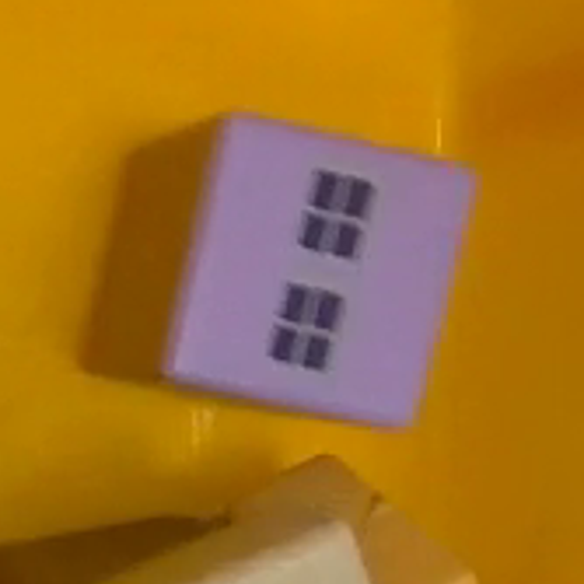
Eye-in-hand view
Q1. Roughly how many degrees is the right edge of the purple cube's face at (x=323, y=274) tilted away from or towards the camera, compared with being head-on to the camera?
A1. 28 degrees away

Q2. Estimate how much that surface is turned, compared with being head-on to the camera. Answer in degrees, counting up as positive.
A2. 0

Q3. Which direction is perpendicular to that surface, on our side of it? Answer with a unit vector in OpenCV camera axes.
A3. [0.45, 0.01, -0.89]

